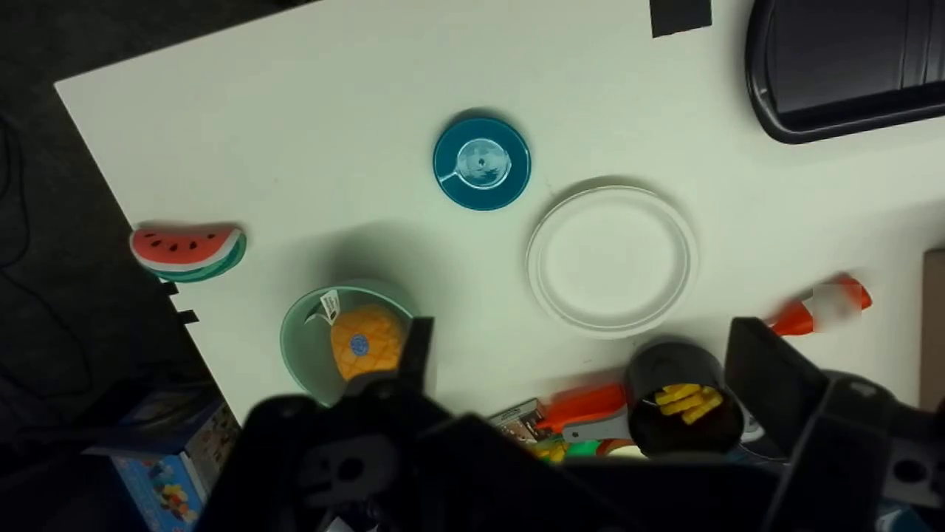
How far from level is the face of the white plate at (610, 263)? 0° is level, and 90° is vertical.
0 degrees.
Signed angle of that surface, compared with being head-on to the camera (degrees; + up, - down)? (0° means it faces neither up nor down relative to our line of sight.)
-26
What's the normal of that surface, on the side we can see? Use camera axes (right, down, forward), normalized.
x=-0.13, y=0.44, z=-0.89
